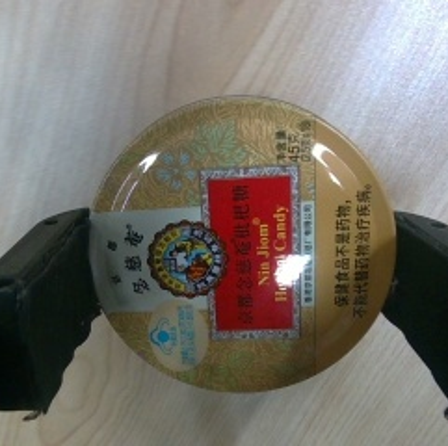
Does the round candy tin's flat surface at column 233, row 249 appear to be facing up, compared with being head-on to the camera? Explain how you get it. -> Normal (right, down, forward): x=-0.02, y=0.23, z=-0.97
Result: no
